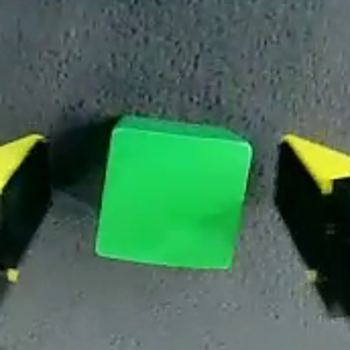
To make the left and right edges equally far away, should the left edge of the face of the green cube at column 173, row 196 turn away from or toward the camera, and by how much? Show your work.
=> Normal (right, down, forward): [0.06, 0.22, -0.97]
Result: turn it 3 degrees away from the camera
